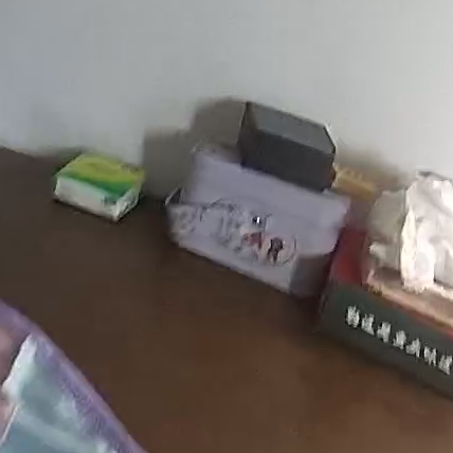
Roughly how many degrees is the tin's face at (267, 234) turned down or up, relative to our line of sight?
down by 13 degrees
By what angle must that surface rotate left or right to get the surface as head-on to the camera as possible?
turn it right by 6 degrees
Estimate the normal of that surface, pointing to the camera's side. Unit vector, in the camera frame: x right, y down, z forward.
[-0.15, 0.22, -0.96]
